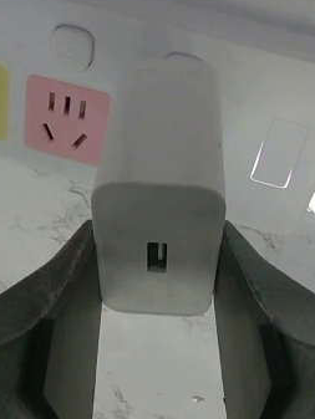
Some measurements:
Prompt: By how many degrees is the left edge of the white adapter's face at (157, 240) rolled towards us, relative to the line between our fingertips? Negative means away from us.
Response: -3

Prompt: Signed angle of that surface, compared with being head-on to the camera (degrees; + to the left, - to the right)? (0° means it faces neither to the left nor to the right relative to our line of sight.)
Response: 5

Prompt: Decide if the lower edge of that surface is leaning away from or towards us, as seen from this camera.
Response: away from us

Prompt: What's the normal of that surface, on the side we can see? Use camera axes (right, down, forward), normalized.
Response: [-0.06, 0.62, -0.78]

